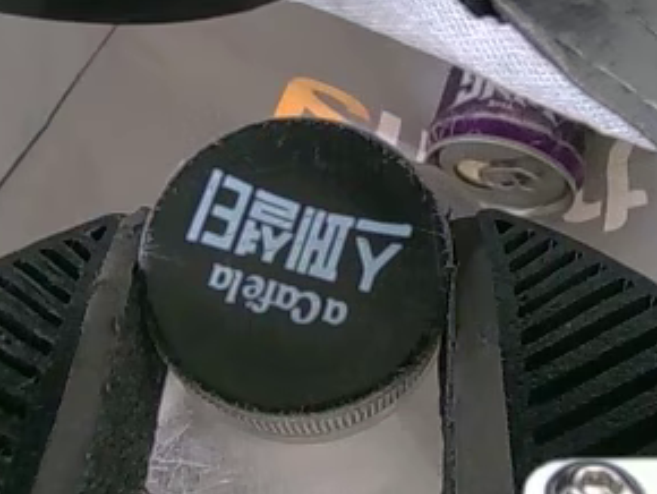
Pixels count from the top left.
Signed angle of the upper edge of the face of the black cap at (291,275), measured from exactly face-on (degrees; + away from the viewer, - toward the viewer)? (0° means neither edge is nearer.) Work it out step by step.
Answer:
Normal (right, down, forward): (-0.09, -0.20, -0.98)
Result: 10
